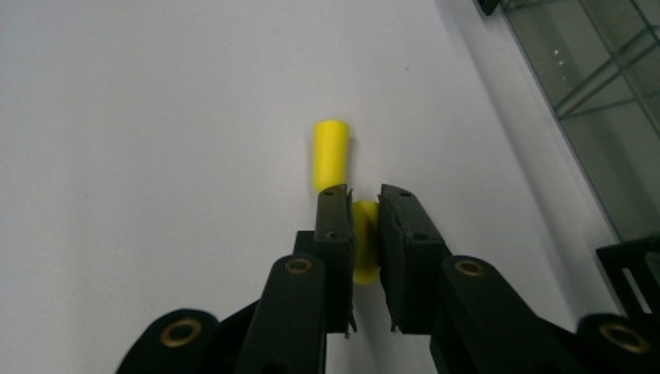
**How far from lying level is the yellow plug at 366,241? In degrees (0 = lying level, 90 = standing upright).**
2 deg

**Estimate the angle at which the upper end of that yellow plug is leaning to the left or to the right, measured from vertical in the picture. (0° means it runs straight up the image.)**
0 deg

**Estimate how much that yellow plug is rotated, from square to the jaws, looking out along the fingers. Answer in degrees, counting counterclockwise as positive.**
-2

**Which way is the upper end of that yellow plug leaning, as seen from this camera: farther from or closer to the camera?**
farther

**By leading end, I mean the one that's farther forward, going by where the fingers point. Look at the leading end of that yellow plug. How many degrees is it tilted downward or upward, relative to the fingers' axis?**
up by 55 deg

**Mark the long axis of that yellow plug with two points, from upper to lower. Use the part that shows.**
366,200 and 366,284

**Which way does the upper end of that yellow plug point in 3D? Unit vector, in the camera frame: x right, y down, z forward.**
[0.03, -0.96, 0.29]

